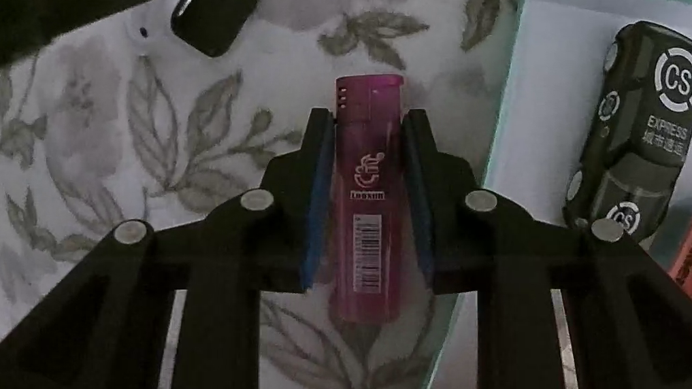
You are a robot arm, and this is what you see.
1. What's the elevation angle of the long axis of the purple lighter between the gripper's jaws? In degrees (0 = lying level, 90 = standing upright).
8°
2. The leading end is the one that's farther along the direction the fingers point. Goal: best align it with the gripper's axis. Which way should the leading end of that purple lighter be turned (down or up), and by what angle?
turn it 61° down
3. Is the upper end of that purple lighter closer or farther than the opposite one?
closer
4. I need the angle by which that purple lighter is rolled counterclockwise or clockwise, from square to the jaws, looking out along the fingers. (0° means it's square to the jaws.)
1° clockwise
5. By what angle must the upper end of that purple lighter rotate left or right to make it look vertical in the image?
turn it 1° left
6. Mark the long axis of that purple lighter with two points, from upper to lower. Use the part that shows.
(370,74) and (365,325)
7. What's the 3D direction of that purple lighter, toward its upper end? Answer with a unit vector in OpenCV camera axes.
x=0.02, y=-0.98, z=-0.19
